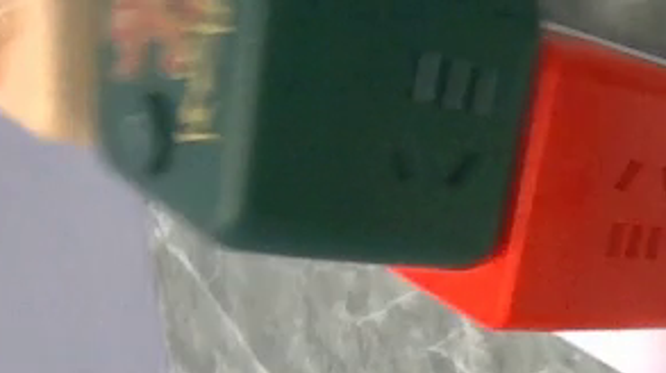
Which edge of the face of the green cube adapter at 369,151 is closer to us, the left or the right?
Left

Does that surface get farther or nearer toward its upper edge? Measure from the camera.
Nearer

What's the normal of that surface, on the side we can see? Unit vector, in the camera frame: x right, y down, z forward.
(0.44, 0.25, -0.86)

